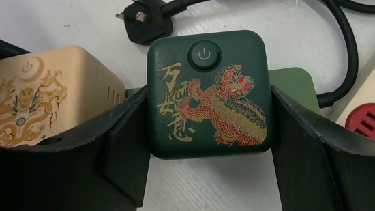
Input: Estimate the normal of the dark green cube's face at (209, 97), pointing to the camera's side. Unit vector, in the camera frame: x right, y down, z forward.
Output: x=-0.13, y=-0.08, z=-0.99
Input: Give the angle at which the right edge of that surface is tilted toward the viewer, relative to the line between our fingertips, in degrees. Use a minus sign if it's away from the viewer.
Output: 2
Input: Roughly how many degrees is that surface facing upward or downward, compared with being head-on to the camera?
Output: 6 degrees up
